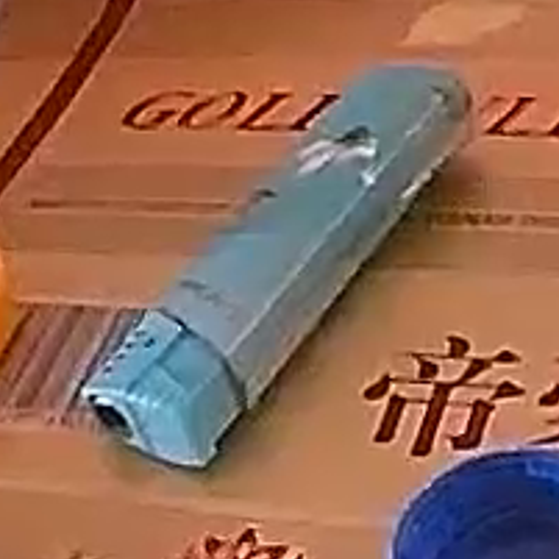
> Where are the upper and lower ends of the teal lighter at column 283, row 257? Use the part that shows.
column 439, row 61 and column 132, row 457
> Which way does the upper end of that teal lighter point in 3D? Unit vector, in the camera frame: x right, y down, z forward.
x=0.52, y=-0.67, z=0.53
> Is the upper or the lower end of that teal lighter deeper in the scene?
The upper end.
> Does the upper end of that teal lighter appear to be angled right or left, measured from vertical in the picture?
Right.
